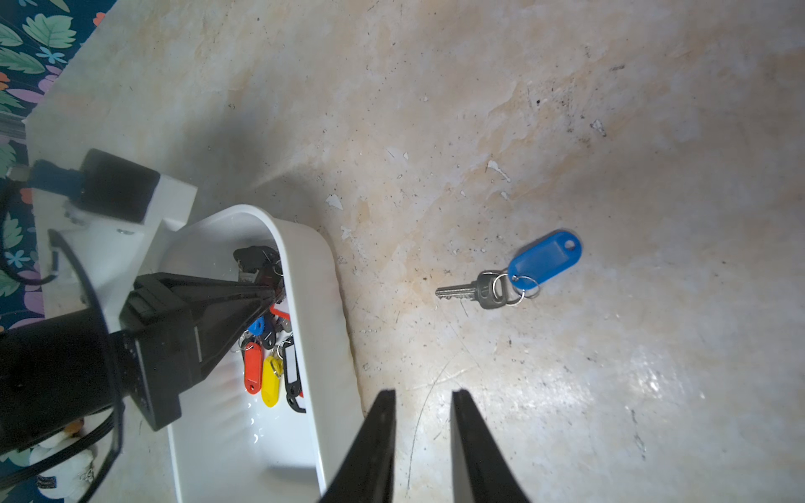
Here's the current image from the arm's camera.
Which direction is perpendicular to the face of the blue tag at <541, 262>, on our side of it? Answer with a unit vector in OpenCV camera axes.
x=-0.30, y=0.02, z=-0.95
